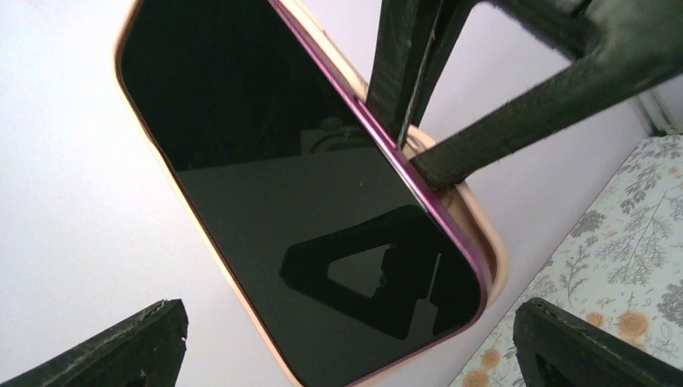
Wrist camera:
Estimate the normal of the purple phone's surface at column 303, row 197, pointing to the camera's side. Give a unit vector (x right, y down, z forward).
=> (-0.47, 0.20, -0.86)
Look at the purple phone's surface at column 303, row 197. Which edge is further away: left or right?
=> the left edge
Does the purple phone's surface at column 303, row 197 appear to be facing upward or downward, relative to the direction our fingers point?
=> upward
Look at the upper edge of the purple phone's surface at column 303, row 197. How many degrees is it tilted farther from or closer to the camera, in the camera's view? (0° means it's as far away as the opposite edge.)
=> closer to the camera by 14°
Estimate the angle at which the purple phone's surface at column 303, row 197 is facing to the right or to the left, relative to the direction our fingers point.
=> to the left by 27°
